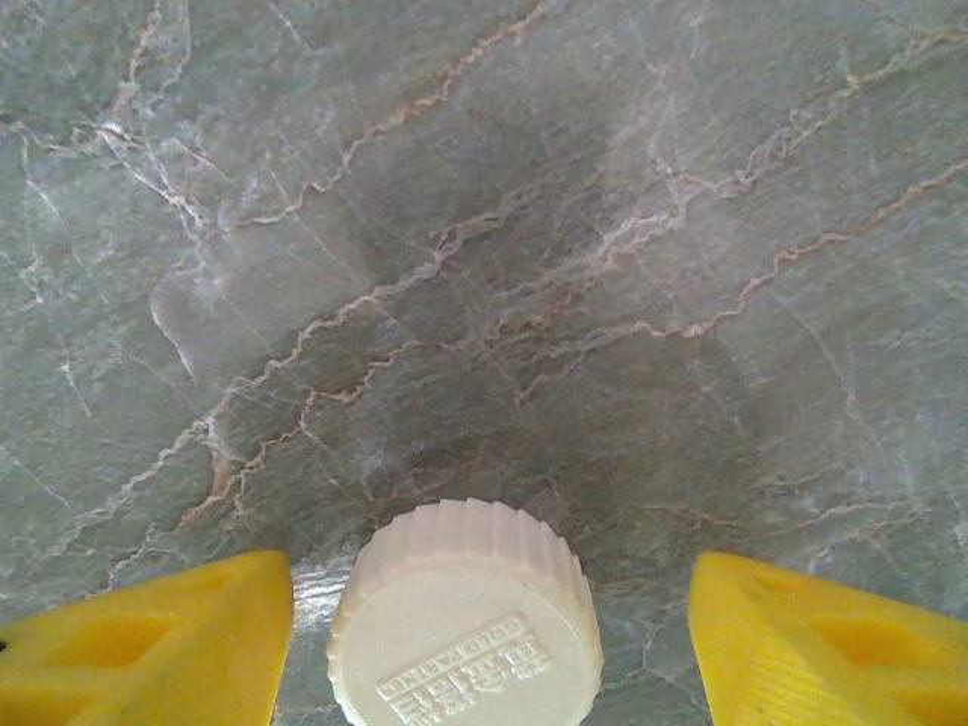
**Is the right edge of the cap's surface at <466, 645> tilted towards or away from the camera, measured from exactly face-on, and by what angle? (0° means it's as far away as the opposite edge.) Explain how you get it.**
Normal (right, down, forward): [-0.03, 0.27, -0.96]
Result: 4 deg towards

